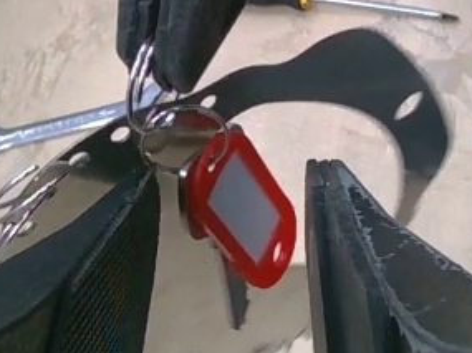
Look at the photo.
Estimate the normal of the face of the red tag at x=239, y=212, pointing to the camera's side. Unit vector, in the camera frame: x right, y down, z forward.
x=0.73, y=0.16, z=-0.66
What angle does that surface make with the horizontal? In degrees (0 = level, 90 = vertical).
75°
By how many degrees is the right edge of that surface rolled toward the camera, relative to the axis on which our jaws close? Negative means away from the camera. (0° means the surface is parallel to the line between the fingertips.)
-50
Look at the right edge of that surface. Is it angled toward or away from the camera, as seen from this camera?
Away from the camera
